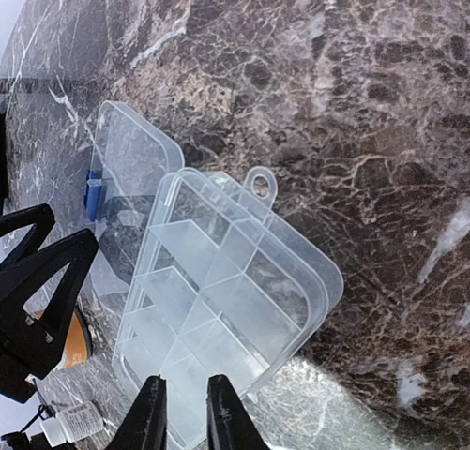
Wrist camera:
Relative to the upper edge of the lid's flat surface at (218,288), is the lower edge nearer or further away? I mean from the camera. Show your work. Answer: Normal (right, down, forward): [-0.65, 0.15, -0.74]
Result: further away
